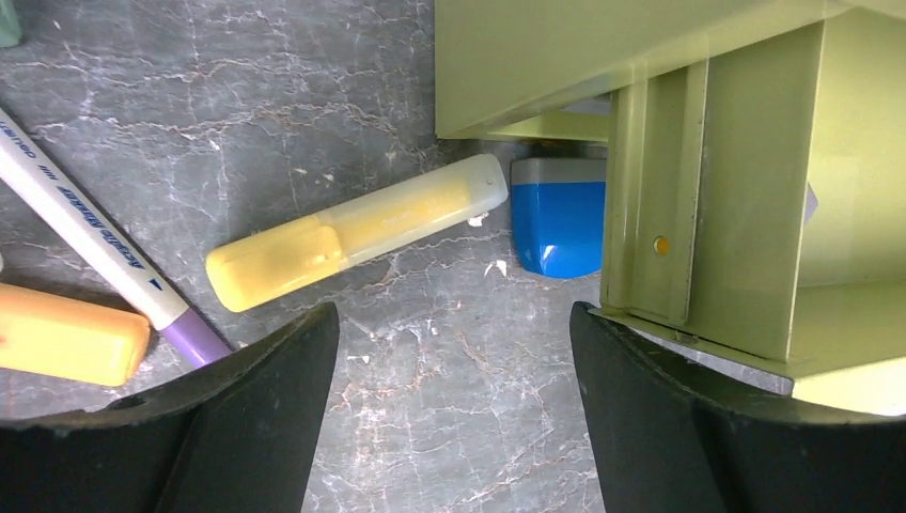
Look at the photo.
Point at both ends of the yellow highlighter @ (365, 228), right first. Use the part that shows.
(503, 173) and (214, 289)
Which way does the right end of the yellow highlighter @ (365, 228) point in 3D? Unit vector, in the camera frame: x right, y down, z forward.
(0.85, -0.39, 0.37)
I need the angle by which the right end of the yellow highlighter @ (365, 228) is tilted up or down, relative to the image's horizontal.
up by 22°
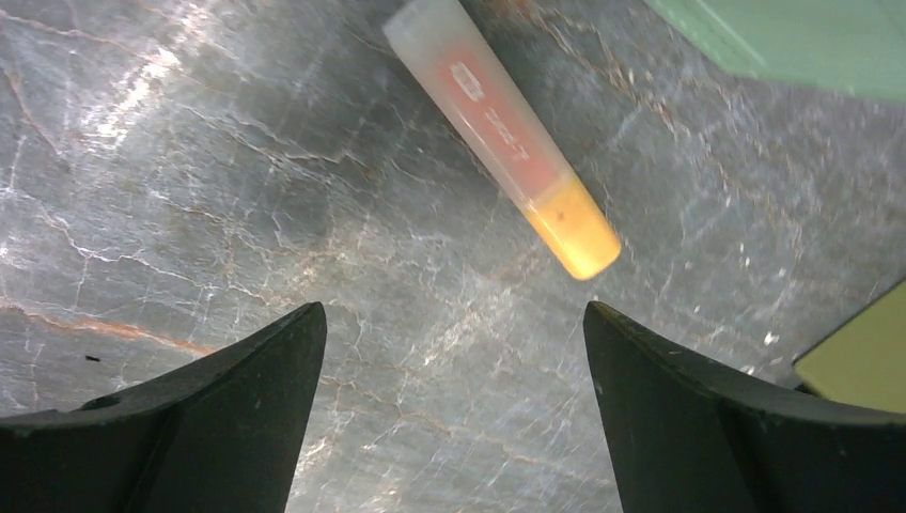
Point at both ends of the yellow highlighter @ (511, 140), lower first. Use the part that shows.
(605, 268) and (408, 2)
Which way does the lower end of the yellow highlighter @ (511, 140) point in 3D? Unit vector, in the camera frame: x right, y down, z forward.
(0.62, 0.66, 0.42)
